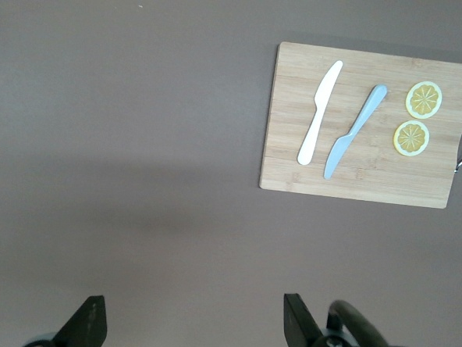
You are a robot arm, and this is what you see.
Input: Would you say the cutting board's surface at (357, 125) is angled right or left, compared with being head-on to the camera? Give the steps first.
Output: Normal (right, down, forward): (0.07, 0.13, -0.99)
Result: right
